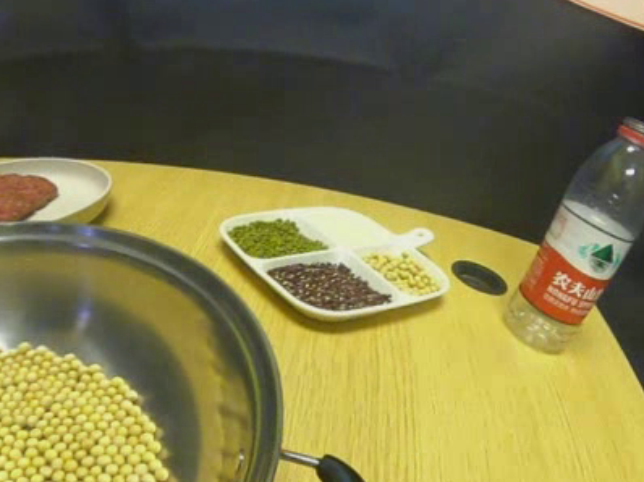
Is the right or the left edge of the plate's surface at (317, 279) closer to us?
the left edge
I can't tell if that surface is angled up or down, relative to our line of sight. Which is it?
up
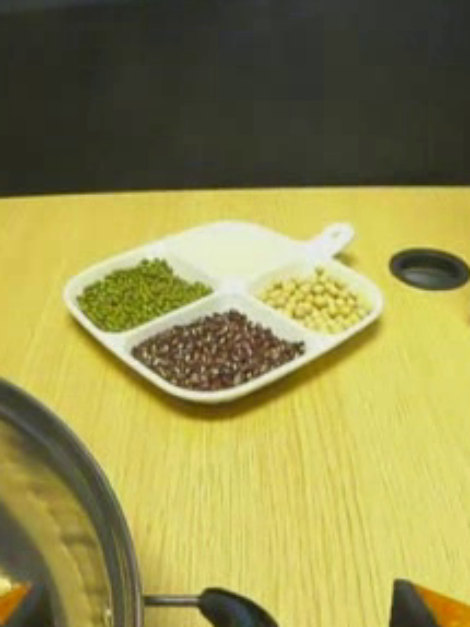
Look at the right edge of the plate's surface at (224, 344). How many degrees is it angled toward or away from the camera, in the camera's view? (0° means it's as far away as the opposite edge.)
5 deg toward the camera
